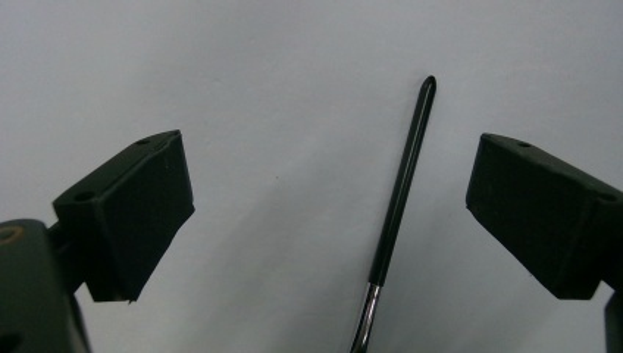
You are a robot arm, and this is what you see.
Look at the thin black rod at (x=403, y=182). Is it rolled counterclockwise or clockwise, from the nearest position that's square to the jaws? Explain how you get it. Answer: Ends: upper (x=431, y=76); lower (x=375, y=284)
Axis, lower to upper (right, down, forward): (0.27, -0.96, 0.02)
Fingers: (0.00, -0.30, 0.95)
Result: Clockwise.
